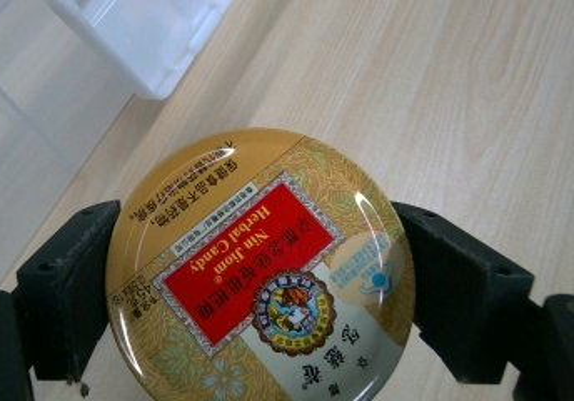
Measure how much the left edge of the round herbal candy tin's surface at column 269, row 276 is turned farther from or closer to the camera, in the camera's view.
7° closer to the camera.
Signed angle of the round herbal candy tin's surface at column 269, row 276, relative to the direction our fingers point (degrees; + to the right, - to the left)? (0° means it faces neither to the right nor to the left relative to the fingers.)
-1
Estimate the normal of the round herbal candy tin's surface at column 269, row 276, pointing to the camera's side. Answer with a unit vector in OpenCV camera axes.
[0.16, -0.20, -0.97]
